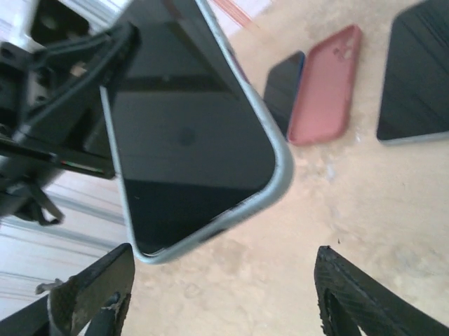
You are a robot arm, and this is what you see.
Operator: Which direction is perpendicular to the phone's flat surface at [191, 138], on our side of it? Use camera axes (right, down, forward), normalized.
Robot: [-0.58, -0.21, -0.79]
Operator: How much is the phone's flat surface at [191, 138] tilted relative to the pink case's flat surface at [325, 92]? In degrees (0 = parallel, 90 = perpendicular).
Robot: 23°
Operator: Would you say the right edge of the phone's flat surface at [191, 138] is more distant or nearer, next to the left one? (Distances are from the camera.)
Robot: Nearer
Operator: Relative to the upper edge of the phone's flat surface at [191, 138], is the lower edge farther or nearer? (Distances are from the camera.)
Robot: Nearer
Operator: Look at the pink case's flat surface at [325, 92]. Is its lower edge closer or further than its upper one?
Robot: Closer
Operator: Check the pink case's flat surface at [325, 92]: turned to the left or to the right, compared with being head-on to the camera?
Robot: To the left
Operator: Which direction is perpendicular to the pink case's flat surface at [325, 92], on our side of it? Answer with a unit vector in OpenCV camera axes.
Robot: [-0.78, -0.38, -0.49]
